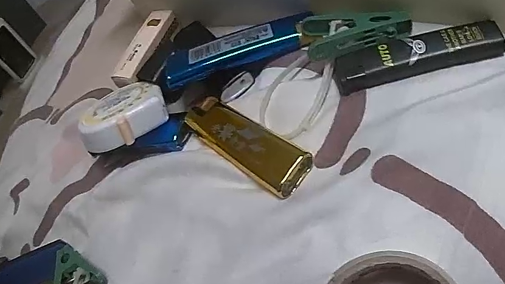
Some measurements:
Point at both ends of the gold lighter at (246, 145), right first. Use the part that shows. (301, 183) and (191, 106)
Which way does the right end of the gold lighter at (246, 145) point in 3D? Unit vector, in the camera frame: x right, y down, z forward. (0.62, 0.42, -0.66)
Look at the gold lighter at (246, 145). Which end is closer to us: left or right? right
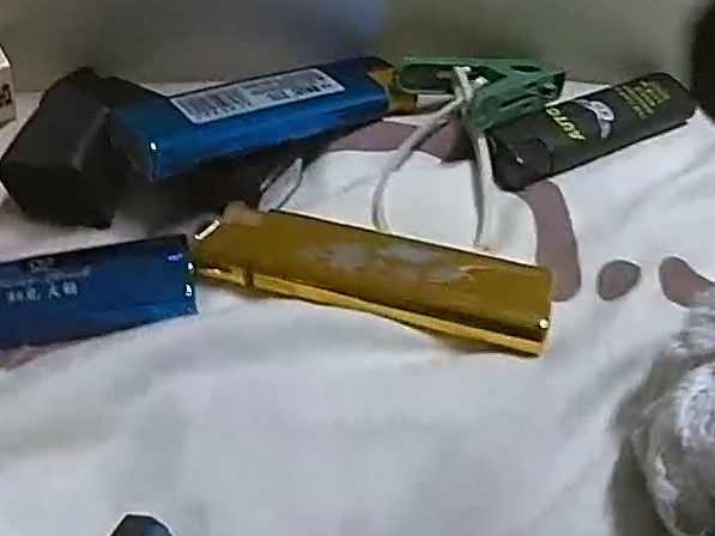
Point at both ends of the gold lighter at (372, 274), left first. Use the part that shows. (194, 233) and (550, 317)
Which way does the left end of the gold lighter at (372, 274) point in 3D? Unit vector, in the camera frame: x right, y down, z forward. (-0.95, -0.22, 0.20)
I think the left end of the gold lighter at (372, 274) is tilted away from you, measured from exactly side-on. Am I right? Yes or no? yes
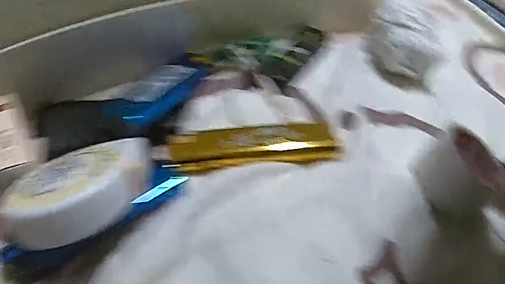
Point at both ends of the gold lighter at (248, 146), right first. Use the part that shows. (338, 139) and (158, 157)
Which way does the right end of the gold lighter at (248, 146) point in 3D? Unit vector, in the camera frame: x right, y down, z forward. (0.96, -0.10, 0.26)
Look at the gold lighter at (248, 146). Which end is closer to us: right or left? left
